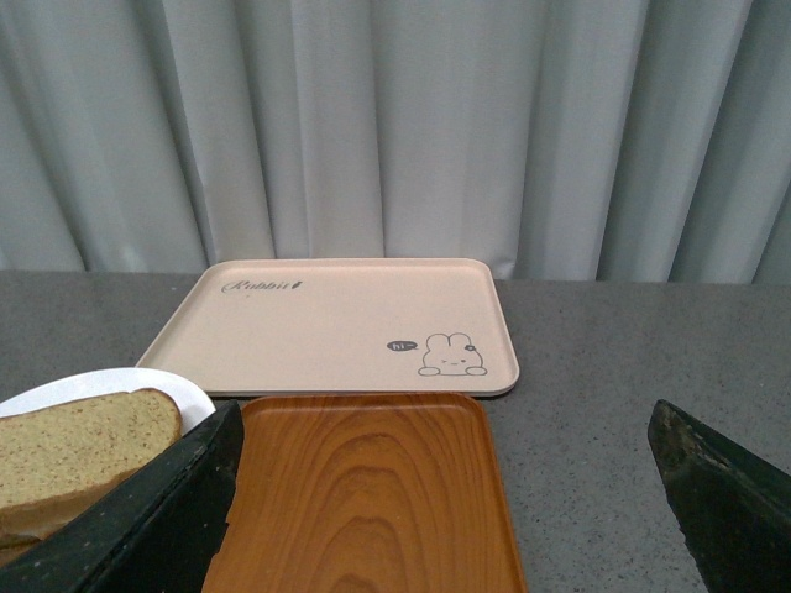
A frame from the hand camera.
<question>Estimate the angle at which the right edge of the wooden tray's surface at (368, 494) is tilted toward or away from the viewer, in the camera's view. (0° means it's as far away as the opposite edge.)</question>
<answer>4 degrees toward the viewer</answer>
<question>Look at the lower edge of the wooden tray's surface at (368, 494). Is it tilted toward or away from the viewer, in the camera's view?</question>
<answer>toward the viewer</answer>
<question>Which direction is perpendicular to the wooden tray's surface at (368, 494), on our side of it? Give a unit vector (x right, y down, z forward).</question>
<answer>x=-0.02, y=-0.86, z=-0.51</answer>
